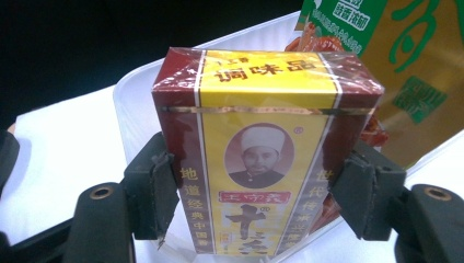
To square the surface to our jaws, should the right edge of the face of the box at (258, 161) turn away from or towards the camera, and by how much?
turn it 1 degree away from the camera
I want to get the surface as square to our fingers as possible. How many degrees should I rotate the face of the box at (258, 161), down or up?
turn it 24 degrees up
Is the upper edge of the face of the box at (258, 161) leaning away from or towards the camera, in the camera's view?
towards
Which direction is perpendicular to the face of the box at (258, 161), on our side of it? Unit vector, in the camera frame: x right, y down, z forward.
x=-0.01, y=0.67, z=-0.74
